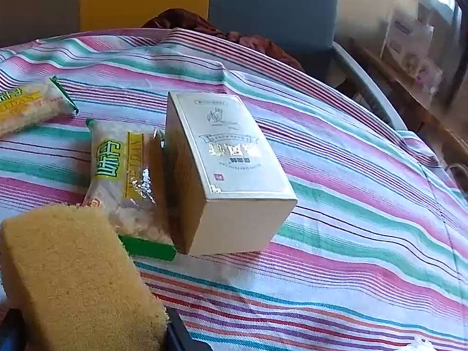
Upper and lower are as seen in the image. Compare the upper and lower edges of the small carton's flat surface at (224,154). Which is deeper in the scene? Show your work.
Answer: Normal (right, down, forward): (0.26, -0.70, -0.66)
Result: Upper.
